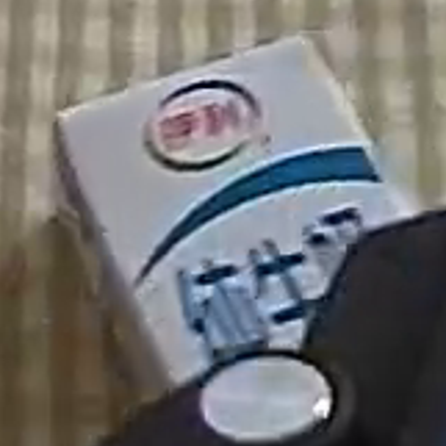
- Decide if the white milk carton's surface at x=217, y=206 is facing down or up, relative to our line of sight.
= up
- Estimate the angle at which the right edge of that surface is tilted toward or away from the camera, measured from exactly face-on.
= 3 deg away
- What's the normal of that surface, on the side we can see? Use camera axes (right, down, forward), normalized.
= (0.05, -0.46, -0.89)
